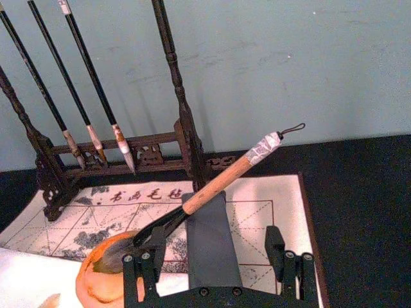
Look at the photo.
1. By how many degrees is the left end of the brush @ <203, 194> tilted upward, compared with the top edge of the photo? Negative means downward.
-36
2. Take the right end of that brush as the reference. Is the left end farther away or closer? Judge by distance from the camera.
farther away
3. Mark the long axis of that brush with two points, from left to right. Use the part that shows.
<95, 273> and <302, 121>
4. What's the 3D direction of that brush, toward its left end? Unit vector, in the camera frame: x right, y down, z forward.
(-0.71, 0.58, 0.40)
